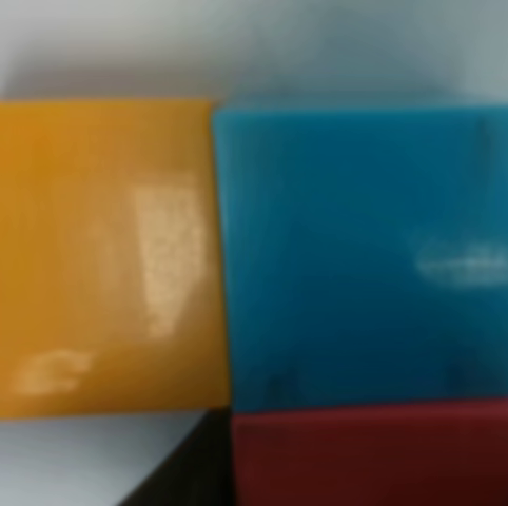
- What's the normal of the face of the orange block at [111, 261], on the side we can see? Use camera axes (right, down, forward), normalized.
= x=-0.03, y=0.20, z=-0.98
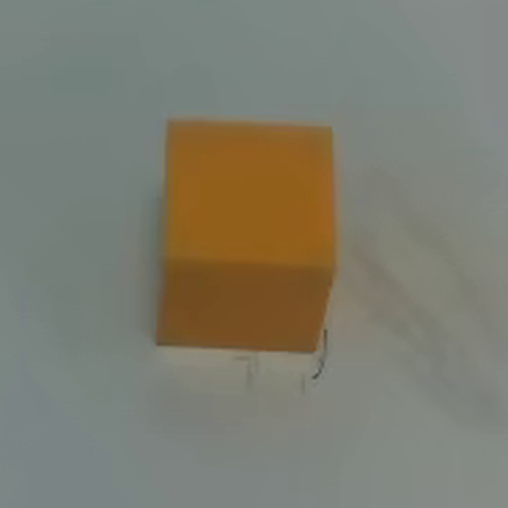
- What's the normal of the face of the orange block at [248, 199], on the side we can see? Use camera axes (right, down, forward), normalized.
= x=0.08, y=-0.53, z=-0.85
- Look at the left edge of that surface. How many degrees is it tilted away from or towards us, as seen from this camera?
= towards by 6 degrees
